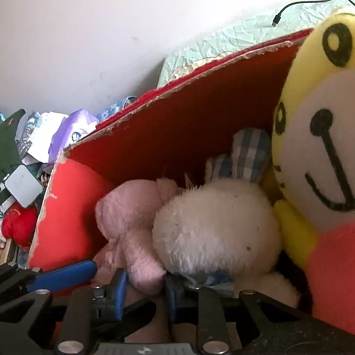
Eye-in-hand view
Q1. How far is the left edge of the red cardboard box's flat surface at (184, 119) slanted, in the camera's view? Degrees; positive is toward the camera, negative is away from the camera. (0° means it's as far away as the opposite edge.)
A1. -4

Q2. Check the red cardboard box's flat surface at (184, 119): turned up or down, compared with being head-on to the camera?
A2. Down.

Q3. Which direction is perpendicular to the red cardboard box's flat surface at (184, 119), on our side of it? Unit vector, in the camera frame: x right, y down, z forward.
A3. [-0.08, 0.84, -0.54]

